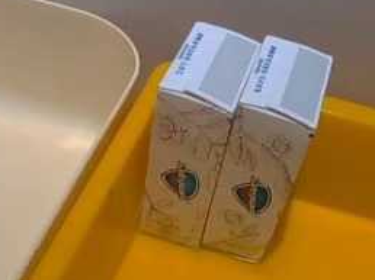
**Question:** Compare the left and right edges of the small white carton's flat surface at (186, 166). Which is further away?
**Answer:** the left edge

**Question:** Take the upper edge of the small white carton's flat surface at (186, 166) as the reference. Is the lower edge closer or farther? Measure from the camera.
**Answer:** farther

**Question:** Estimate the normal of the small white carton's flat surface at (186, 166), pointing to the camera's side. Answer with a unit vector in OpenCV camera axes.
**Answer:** (-0.30, 0.59, -0.75)

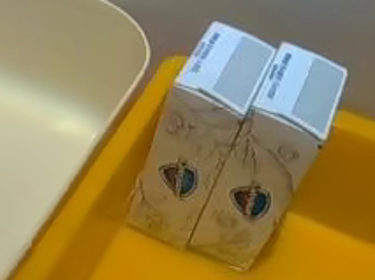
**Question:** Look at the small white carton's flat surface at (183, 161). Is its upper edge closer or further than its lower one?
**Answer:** closer

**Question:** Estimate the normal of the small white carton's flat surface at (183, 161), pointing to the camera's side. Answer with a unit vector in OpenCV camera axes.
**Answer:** (-0.32, 0.56, -0.77)

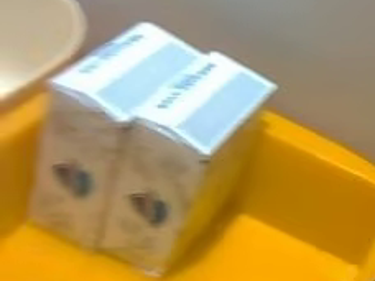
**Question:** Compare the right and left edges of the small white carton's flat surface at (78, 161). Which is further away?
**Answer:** the left edge

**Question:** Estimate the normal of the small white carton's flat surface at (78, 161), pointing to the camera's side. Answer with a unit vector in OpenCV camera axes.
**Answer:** (-0.52, 0.56, -0.64)

